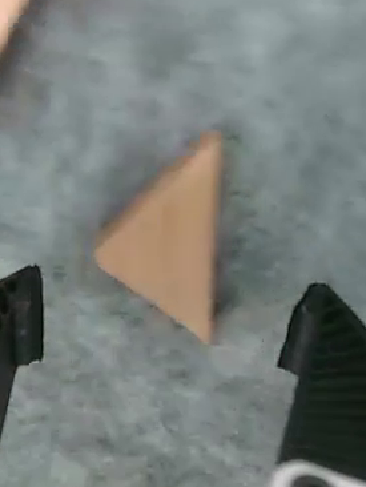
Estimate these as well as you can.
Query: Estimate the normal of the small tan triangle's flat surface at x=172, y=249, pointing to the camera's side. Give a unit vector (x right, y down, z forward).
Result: [0.13, 0.49, -0.86]
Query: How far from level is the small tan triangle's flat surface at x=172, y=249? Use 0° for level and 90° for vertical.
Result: 2°
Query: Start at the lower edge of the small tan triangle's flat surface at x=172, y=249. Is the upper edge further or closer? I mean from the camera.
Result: closer
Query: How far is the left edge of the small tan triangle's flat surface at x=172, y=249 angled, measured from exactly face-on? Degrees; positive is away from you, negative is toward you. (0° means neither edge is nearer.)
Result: -8
